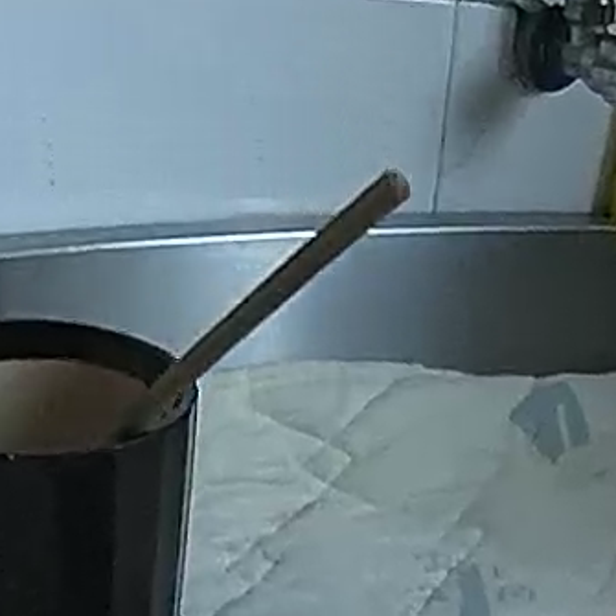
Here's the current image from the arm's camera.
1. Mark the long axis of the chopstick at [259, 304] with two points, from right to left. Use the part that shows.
[402, 175] and [117, 435]
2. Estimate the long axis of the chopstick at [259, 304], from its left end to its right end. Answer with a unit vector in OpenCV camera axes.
(0.61, -0.53, -0.58)
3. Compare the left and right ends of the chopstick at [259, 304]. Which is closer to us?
Right
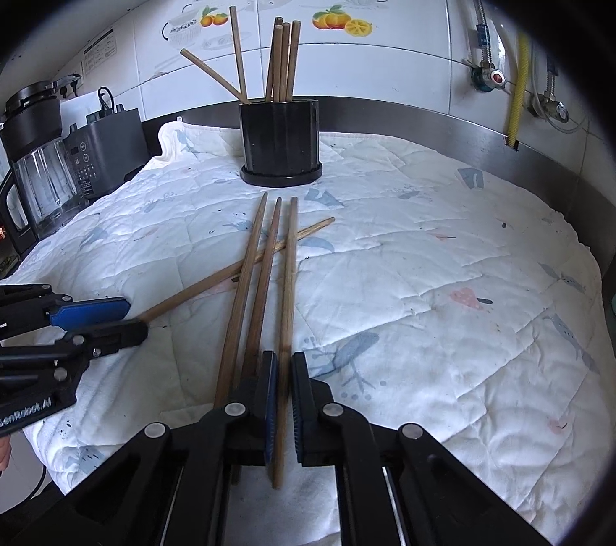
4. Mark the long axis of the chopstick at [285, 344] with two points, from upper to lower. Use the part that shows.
[293, 197] and [276, 489]
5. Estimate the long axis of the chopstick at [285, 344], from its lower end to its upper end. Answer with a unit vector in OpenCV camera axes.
(-0.01, -0.66, 0.75)
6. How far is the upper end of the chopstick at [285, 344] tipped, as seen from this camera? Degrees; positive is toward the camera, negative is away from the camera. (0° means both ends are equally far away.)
-48
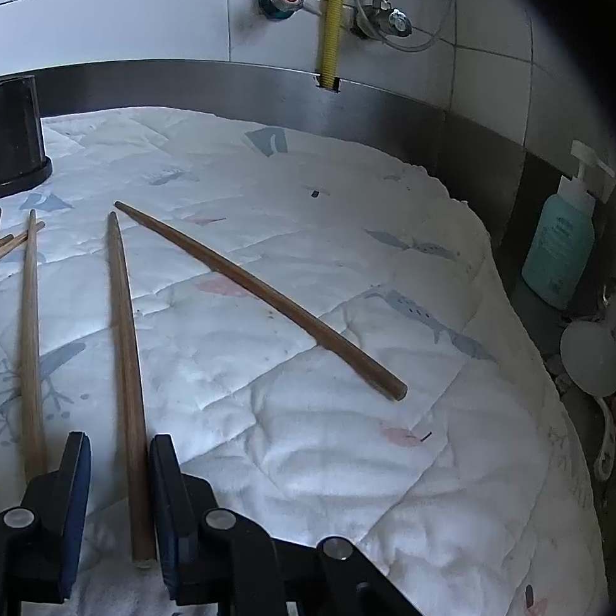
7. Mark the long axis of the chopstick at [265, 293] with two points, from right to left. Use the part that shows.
[404, 397] and [115, 202]
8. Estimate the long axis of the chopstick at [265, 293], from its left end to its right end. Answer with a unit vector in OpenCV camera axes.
(0.77, 0.50, -0.40)
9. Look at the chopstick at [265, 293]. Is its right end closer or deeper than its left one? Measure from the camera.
Closer
